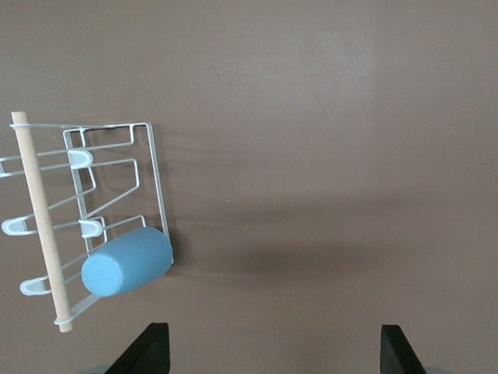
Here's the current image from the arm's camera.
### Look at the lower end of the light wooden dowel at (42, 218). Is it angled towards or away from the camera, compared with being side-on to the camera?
away

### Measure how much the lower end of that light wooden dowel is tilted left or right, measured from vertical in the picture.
13° right

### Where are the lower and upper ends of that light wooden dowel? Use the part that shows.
(65, 319) and (18, 112)

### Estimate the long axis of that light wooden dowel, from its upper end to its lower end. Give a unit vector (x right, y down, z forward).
x=0.10, y=0.98, z=0.17

